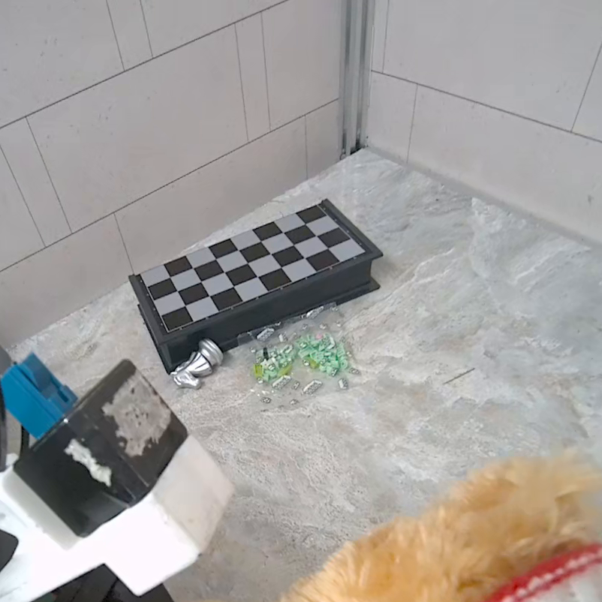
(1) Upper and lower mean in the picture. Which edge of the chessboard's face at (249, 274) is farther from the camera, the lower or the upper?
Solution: The upper edge.
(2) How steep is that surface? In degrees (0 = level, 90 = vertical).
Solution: 1 deg.
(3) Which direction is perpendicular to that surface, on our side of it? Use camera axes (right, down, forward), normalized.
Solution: (-0.05, -0.79, -0.61)
